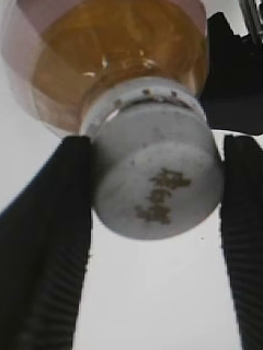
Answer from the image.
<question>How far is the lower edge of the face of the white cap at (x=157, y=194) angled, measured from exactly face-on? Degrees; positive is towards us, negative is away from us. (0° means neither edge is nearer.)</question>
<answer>-36</answer>
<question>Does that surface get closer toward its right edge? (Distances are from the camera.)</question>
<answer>no</answer>
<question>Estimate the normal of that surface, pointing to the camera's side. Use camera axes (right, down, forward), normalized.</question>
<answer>(0.10, 0.55, -0.83)</answer>
